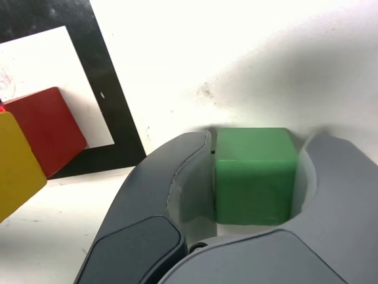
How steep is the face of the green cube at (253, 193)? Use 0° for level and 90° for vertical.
6 degrees

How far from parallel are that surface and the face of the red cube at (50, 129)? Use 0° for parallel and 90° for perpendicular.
87 degrees

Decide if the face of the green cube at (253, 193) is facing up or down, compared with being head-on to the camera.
Down

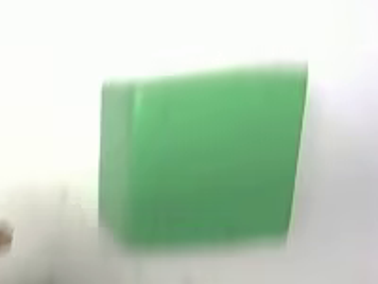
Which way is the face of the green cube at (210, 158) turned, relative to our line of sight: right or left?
Right

